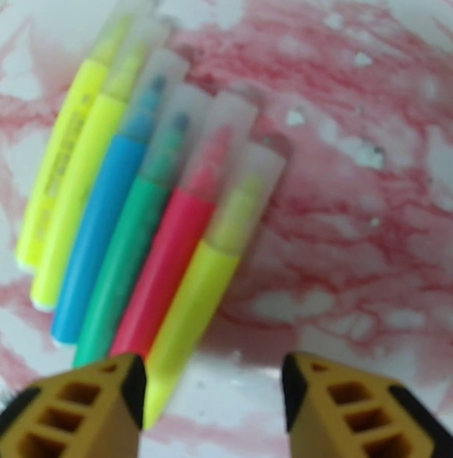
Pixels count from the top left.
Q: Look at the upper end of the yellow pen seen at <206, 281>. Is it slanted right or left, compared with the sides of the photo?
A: right
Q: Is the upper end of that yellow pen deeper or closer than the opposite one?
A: closer
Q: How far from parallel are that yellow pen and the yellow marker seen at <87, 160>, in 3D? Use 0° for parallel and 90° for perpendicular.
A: 1 deg
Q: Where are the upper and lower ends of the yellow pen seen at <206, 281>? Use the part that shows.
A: <273, 133> and <138, 423>
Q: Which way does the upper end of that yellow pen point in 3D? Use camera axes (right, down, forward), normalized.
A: x=0.41, y=-0.90, z=-0.12
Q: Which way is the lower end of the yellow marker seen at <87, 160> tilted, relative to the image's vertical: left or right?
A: left
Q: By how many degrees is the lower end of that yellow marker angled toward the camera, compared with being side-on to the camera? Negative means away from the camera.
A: -8
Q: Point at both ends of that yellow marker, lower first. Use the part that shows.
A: <42, 311> and <155, 19>
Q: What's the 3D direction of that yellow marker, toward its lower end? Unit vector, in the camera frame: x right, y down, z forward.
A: x=-0.41, y=0.90, z=0.14
